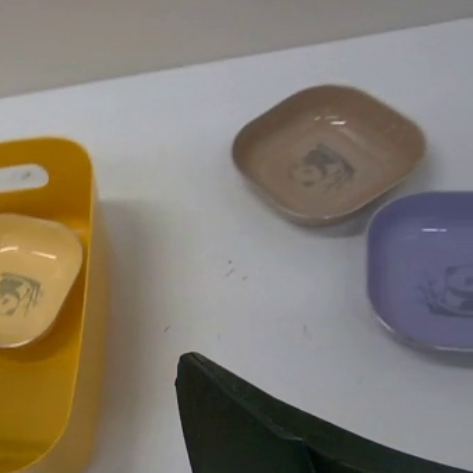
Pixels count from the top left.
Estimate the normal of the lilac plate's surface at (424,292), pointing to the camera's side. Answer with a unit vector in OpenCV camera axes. (-0.02, -0.56, -0.83)
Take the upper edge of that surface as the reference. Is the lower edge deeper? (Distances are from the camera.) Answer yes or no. No
